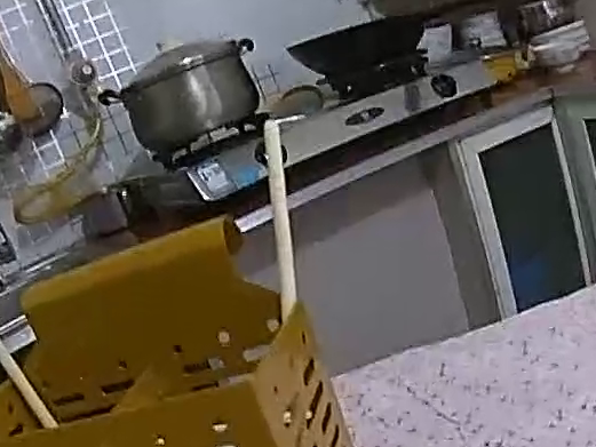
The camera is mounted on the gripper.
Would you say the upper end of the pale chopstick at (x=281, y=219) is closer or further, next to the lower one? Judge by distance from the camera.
further
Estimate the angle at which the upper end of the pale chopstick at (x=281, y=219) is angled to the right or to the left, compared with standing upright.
17° to the right
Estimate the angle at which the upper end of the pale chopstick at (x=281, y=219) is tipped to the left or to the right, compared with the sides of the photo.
6° to the left
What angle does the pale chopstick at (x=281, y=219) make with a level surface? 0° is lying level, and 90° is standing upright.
55°
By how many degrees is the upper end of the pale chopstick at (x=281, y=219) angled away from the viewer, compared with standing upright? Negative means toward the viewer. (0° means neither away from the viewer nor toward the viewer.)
33
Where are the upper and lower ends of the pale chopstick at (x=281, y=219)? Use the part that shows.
(x=270, y=118) and (x=290, y=320)
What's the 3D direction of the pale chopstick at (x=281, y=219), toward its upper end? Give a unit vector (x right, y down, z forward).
[-0.09, -0.94, 0.33]
